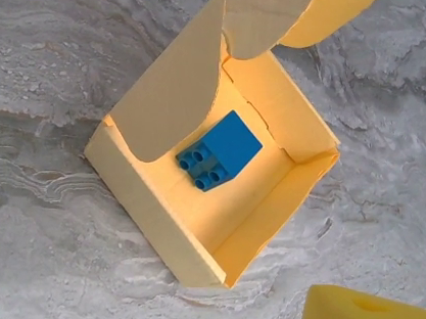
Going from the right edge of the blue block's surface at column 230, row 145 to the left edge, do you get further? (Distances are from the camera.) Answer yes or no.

no

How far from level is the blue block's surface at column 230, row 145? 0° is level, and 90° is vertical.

2 deg

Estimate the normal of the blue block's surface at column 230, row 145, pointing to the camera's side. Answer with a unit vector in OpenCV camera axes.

(0.57, -0.32, -0.76)

